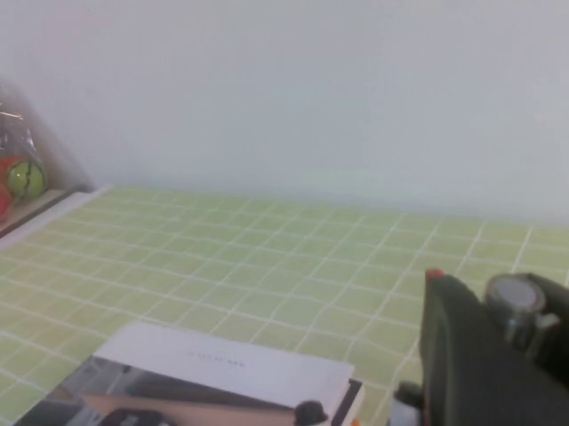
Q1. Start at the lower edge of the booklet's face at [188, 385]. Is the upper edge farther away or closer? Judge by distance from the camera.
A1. farther away

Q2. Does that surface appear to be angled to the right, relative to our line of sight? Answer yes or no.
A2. no

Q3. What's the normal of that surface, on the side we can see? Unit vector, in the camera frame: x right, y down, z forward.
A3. x=-0.19, y=-0.88, z=-0.44

